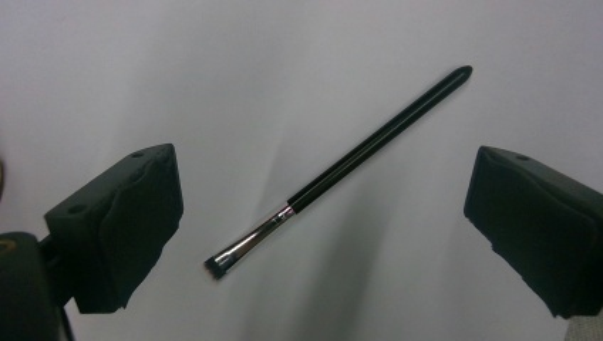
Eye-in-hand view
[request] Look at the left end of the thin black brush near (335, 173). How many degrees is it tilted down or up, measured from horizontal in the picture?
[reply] Down by 38°
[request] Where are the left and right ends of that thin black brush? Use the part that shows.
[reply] (209, 272) and (470, 66)
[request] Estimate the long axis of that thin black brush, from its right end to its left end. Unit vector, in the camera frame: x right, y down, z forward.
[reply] [-0.79, 0.62, -0.02]
